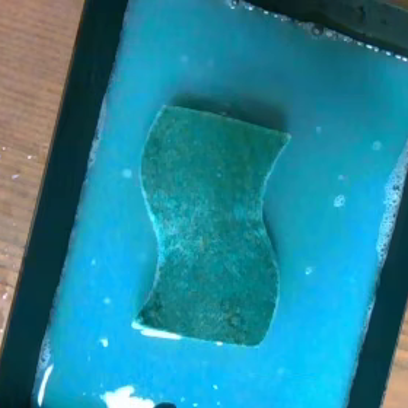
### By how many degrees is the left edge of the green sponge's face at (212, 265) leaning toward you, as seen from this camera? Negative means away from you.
-2

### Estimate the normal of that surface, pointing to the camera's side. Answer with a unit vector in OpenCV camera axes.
x=-0.05, y=-0.07, z=-1.00

